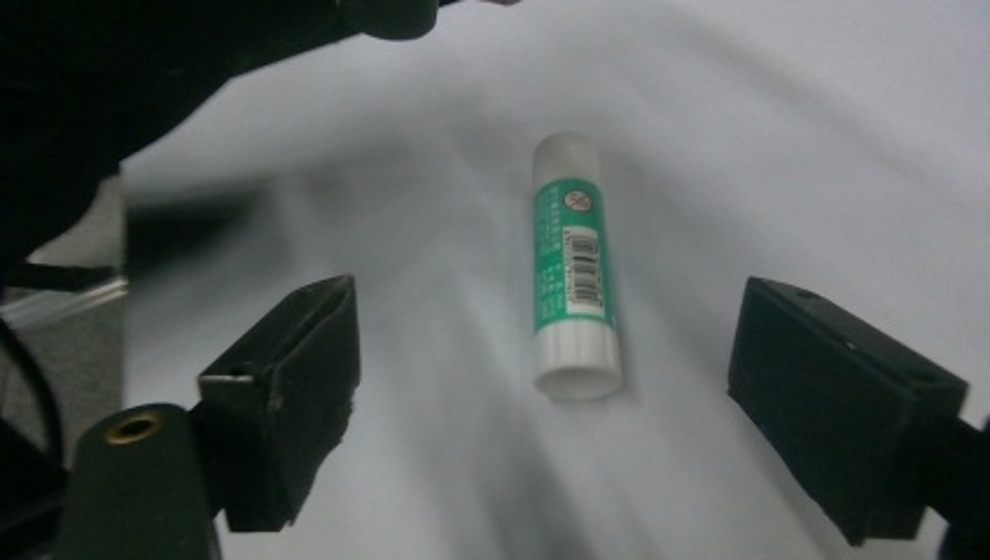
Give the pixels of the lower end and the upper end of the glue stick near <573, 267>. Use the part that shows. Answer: <585, 399> and <560, 134>
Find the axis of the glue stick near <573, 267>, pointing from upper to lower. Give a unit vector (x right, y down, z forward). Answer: x=-0.01, y=0.83, z=-0.56
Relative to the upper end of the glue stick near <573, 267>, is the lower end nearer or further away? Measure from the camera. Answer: nearer
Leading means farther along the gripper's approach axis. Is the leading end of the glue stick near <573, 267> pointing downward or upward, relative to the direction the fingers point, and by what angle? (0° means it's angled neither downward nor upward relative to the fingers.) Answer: up by 38°
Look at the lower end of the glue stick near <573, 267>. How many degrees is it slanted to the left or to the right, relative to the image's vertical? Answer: right by 5°
